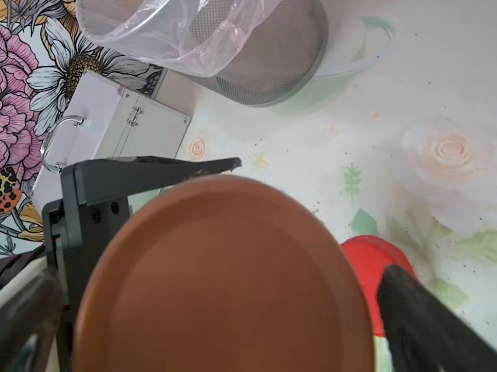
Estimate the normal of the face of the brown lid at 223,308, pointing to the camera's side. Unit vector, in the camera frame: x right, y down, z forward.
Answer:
[0.20, 0.00, -0.98]
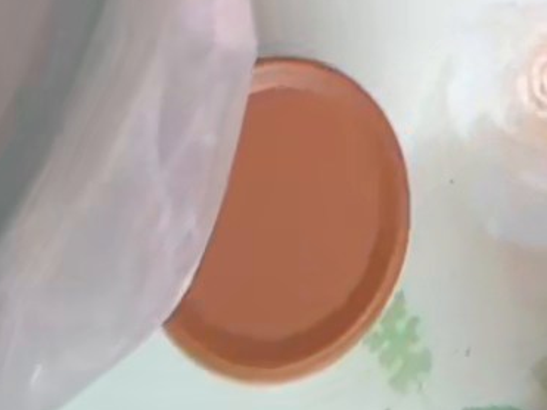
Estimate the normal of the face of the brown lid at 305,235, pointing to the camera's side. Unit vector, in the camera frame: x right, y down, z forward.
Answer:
[0.07, -0.07, -0.99]
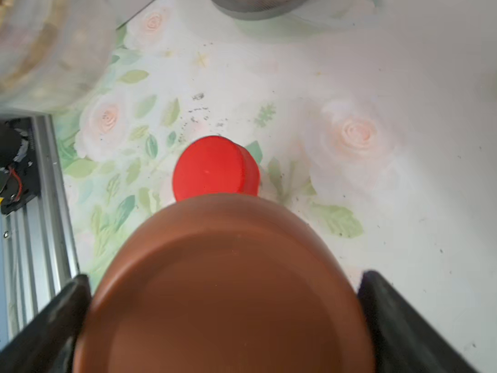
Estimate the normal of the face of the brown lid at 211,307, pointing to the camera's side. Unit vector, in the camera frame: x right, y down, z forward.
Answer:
[0.06, 0.26, -0.96]
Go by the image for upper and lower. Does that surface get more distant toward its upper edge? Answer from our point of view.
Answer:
No
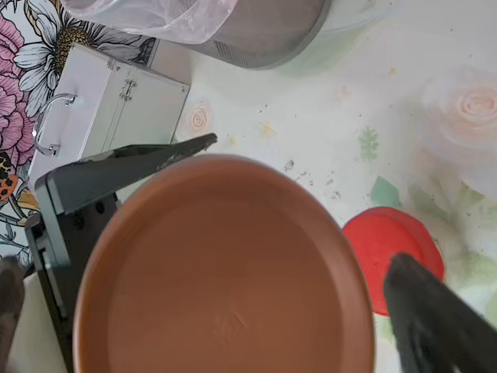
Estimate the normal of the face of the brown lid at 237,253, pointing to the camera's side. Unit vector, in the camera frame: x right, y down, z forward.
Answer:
[0.10, 0.12, -0.99]
